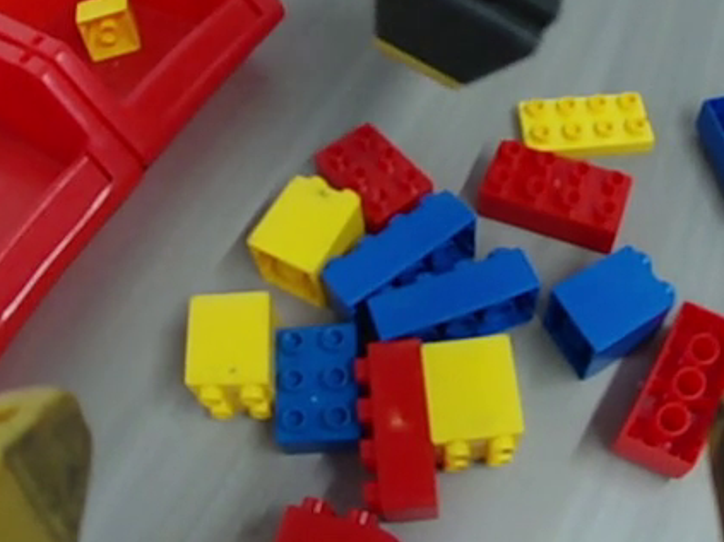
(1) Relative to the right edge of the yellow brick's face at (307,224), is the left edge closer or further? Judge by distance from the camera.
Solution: further
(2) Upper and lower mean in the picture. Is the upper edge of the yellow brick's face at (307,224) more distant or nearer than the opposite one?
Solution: more distant
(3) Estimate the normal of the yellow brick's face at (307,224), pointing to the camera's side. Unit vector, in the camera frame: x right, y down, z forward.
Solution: [-0.10, -0.49, -0.87]
